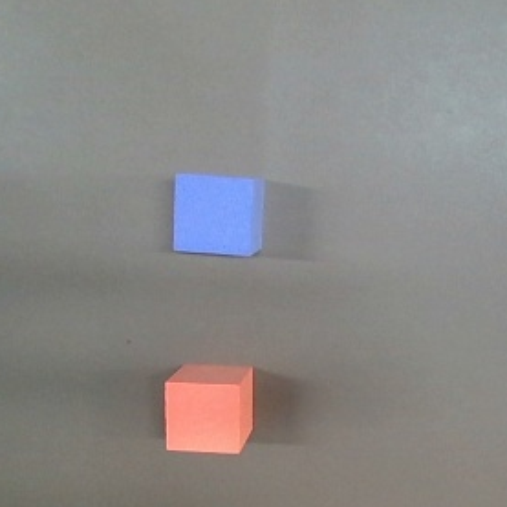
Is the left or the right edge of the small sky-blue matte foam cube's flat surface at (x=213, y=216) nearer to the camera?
the right edge
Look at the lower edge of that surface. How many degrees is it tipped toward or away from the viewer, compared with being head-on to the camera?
away from the viewer by 4°
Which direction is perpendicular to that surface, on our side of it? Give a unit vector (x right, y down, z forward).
(-0.18, 0.12, -0.98)
